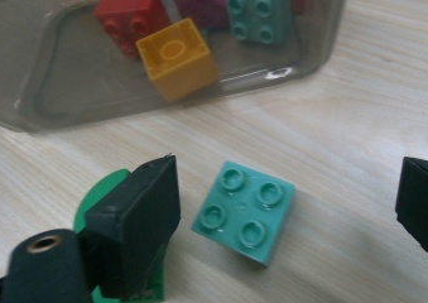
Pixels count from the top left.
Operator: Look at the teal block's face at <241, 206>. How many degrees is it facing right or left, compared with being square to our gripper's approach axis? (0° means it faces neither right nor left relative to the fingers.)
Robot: 3° left.
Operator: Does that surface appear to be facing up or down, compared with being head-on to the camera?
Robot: Up.
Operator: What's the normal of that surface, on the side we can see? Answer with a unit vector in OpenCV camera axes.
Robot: x=-0.19, y=-0.42, z=-0.89
